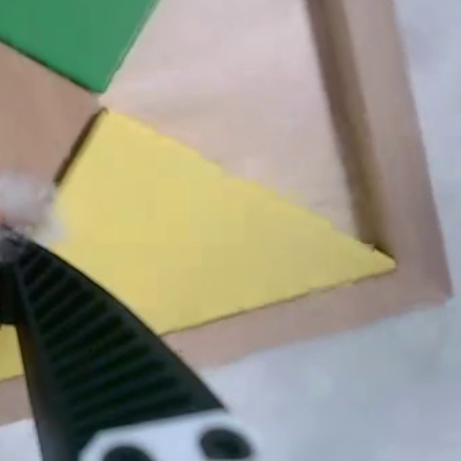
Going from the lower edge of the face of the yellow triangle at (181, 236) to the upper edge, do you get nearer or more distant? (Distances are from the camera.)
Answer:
Nearer.
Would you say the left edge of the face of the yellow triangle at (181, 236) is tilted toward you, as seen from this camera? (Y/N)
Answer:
Y
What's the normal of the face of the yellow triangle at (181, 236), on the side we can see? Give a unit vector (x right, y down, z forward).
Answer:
[0.32, 0.34, -0.89]
